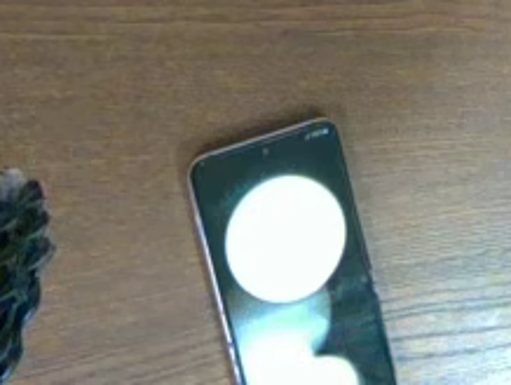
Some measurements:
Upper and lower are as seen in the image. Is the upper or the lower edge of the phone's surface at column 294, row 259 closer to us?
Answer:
The upper edge.
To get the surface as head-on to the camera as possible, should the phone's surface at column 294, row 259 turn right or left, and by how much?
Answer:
Turn it left by 17°.
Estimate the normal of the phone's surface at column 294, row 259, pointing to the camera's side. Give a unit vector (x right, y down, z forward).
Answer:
[0.23, 0.17, -0.96]
